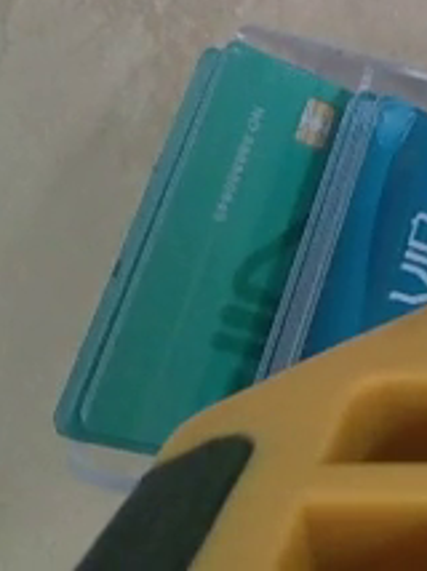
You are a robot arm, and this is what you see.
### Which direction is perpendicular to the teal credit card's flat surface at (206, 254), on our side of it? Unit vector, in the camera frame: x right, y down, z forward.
x=0.34, y=0.07, z=-0.94

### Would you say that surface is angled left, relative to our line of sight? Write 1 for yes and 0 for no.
0

